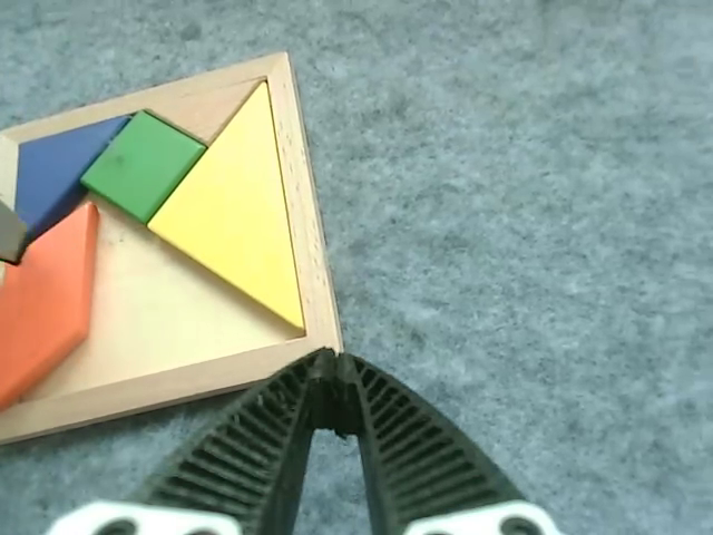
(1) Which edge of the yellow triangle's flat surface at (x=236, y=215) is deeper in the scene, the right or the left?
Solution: left
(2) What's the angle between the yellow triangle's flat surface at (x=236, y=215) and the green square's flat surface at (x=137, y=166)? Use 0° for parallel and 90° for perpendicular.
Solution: 2°
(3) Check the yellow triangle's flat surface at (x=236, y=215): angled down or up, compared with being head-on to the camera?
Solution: up
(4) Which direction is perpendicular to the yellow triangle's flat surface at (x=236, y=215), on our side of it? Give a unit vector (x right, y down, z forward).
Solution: (-0.15, -0.33, -0.93)
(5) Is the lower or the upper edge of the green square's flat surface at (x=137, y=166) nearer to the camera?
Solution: lower
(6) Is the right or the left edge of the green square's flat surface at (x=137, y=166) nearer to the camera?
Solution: right
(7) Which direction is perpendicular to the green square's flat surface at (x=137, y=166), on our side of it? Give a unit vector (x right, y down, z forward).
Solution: (-0.18, -0.33, -0.92)
